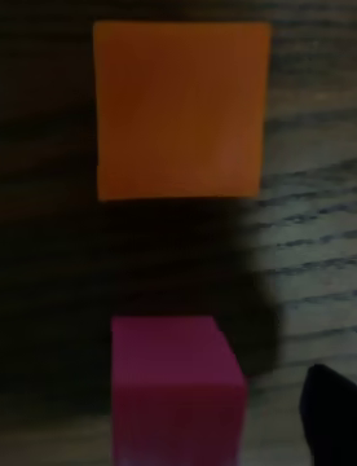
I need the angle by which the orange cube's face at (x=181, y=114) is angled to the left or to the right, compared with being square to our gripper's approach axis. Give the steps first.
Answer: Normal (right, down, forward): x=0.16, y=0.29, z=-0.94
Fingers: x=-0.02, y=-0.45, z=0.89
Result: 8 deg right
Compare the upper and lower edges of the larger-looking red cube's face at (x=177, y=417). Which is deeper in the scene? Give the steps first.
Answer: Normal (right, down, forward): x=0.11, y=0.27, z=-0.96
Result: lower
